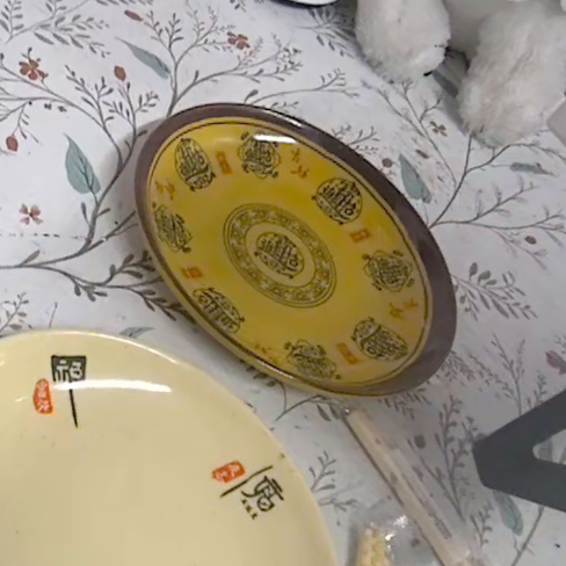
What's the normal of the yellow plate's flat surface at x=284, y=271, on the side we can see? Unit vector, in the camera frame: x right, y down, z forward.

(0.48, -0.62, -0.63)

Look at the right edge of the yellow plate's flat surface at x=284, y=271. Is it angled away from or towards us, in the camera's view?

Away.

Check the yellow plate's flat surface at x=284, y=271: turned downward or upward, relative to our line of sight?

Up.

